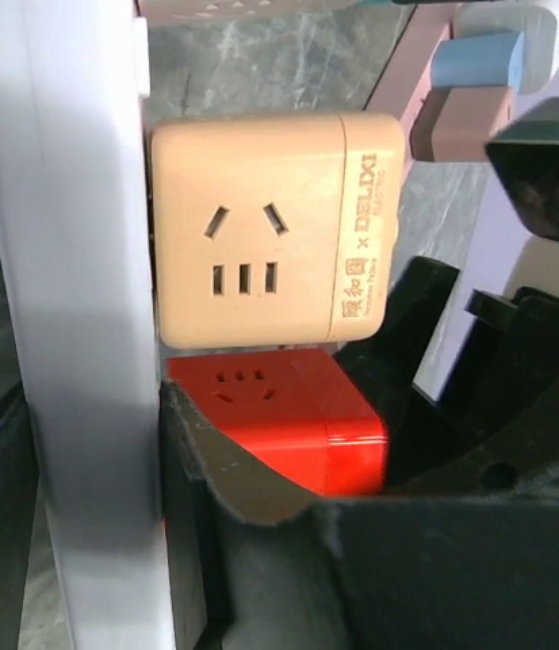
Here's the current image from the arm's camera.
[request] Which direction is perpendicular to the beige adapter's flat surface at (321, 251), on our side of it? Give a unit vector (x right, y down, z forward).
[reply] (0.28, 0.34, -0.90)
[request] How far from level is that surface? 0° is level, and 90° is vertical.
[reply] 45°
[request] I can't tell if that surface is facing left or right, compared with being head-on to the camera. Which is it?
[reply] Right
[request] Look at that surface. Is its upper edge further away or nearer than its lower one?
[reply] Nearer
